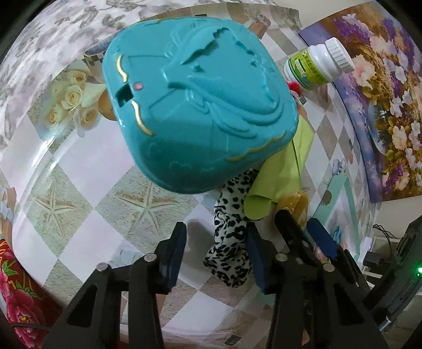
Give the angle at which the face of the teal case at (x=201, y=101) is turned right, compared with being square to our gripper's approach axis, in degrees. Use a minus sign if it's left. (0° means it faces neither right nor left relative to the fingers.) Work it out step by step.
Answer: Normal (right, down, forward): x=0.34, y=0.04, z=-0.94
Fingers: x=0.01, y=-0.21, z=0.98
Result: 21
